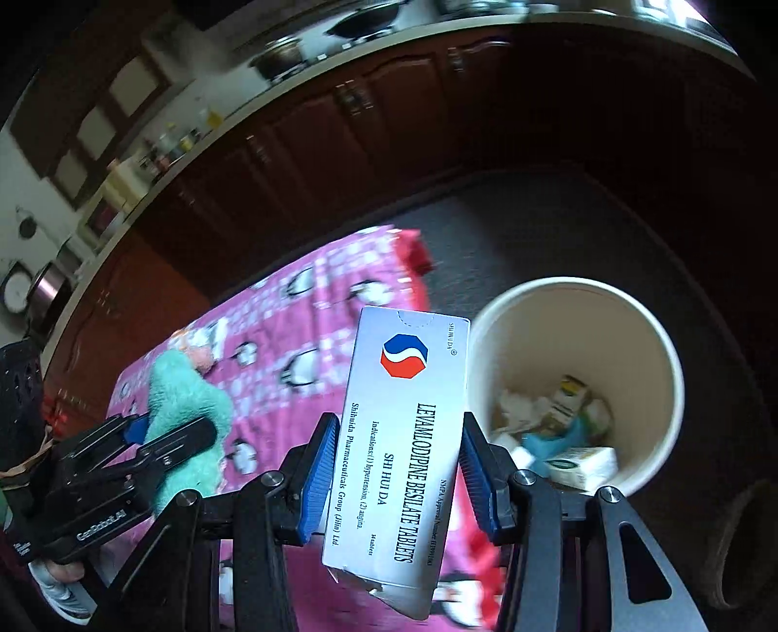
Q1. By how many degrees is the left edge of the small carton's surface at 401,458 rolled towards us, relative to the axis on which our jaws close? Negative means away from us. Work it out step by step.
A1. Normal (right, down, forward): [-0.03, -0.50, -0.86]
Line between the fingertips: [1.00, 0.00, -0.01]
Result: -1

